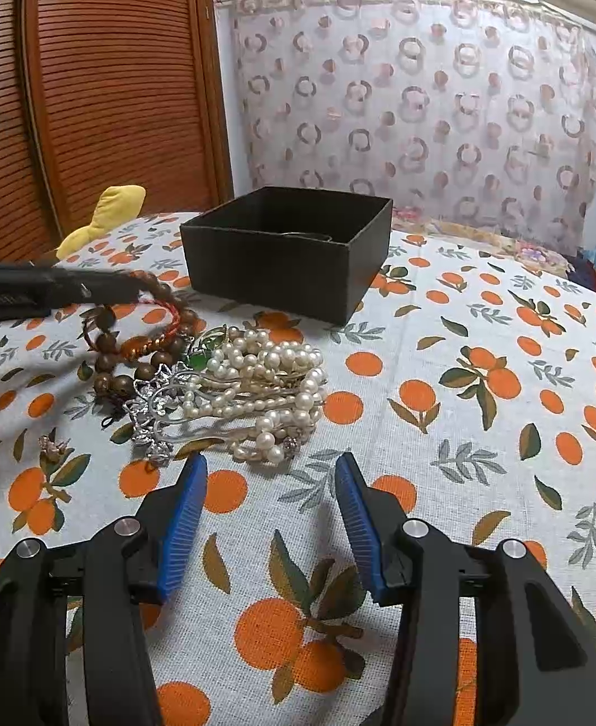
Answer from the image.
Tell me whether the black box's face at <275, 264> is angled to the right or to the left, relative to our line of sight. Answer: left
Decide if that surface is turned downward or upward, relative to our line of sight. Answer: down
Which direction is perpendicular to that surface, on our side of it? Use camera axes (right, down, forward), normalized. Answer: (-0.43, 0.62, -0.65)
